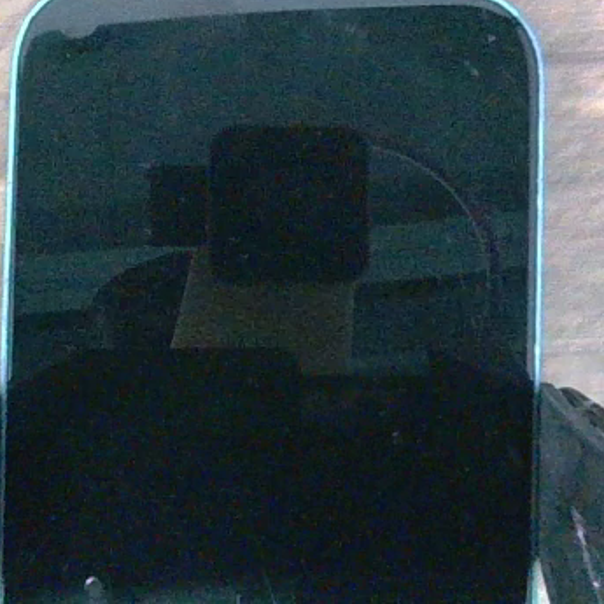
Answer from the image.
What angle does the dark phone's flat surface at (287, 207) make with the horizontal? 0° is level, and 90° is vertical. 3°
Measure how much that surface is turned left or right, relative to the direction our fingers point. 2° right
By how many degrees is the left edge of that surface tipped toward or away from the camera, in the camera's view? 4° toward
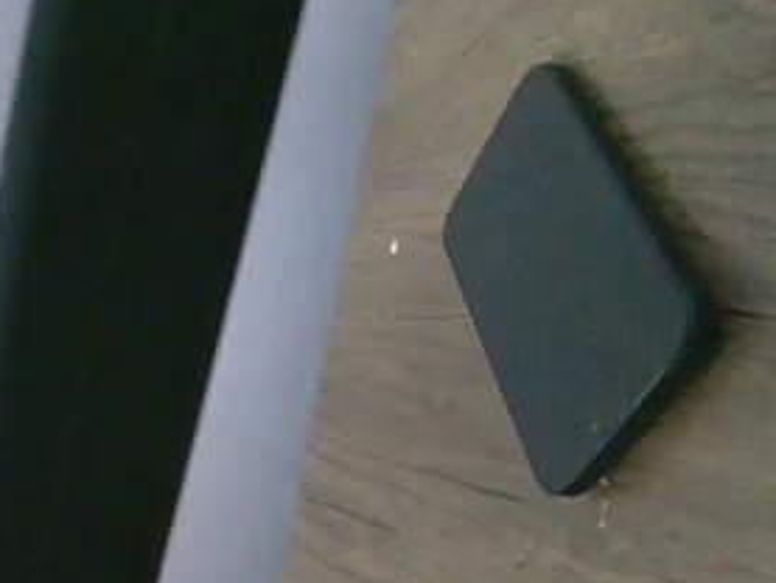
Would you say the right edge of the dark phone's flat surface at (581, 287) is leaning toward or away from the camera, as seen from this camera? Toward
